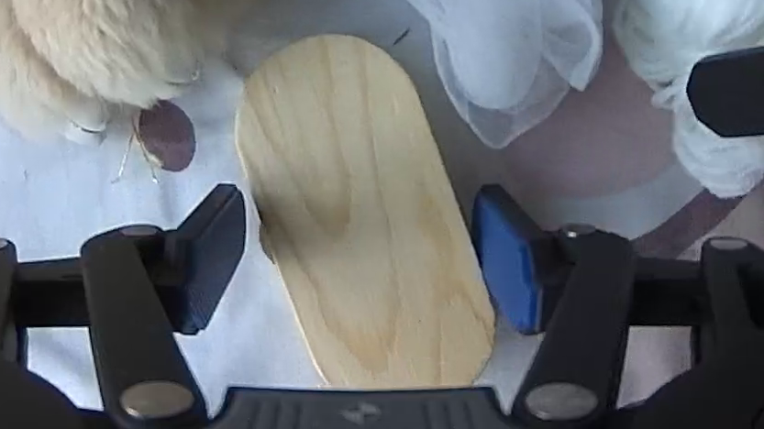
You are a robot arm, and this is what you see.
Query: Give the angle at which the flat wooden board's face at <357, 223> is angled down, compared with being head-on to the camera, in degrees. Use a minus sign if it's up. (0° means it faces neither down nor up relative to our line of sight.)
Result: 5
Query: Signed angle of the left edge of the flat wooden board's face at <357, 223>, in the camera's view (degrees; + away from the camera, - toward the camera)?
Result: 3
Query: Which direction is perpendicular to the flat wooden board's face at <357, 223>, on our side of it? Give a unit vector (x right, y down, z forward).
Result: [-0.01, 0.07, -1.00]
